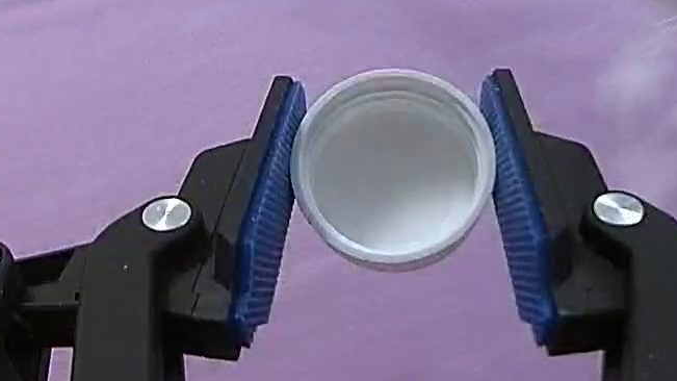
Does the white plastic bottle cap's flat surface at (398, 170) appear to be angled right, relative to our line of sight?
no

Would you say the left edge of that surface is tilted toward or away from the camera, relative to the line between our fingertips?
away

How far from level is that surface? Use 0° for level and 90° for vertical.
25°

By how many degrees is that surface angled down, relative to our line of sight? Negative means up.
-17

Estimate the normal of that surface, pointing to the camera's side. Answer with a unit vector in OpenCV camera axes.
[-0.22, -0.26, -0.94]

